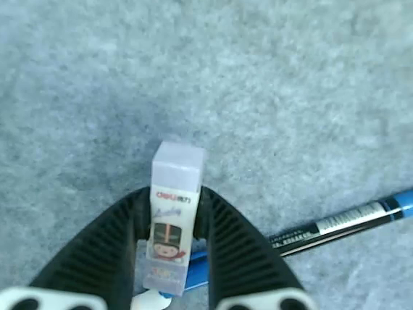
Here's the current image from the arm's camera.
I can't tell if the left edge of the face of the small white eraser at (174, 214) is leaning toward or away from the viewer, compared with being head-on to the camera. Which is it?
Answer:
Away from the viewer.
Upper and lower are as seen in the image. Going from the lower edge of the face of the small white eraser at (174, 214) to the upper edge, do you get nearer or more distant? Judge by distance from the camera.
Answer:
Nearer.
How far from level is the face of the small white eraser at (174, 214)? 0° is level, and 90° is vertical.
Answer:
9°.
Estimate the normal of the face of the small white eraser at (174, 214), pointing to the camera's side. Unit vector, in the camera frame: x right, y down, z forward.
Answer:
x=-0.13, y=0.45, z=-0.88
